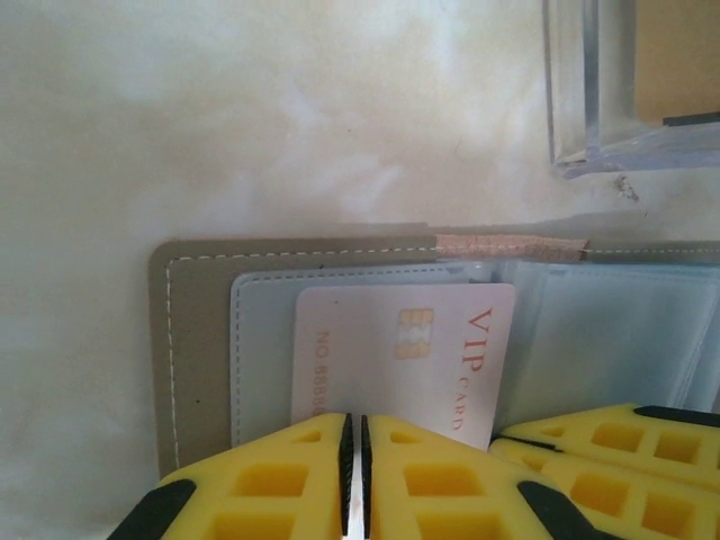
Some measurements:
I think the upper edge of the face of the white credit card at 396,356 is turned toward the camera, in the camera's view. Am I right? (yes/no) Yes.
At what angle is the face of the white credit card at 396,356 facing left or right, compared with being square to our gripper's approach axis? 22° right.
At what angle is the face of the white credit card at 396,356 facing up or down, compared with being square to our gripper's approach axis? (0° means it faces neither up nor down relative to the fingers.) 13° up.
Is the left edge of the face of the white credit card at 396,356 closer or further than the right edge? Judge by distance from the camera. Closer.
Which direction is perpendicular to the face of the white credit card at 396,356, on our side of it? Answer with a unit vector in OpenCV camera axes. x=0.38, y=0.20, z=-0.90
